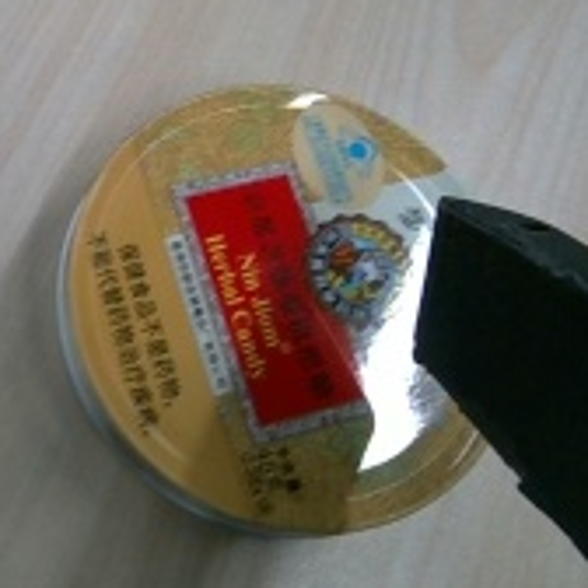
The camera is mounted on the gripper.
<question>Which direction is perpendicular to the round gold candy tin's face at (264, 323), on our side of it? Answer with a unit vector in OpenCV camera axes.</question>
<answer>(0.34, -0.23, -0.91)</answer>
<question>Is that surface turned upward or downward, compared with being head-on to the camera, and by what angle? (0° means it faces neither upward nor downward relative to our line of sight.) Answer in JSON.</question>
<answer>{"direction": "up", "degrees": 12}</answer>
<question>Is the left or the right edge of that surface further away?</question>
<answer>the right edge</answer>
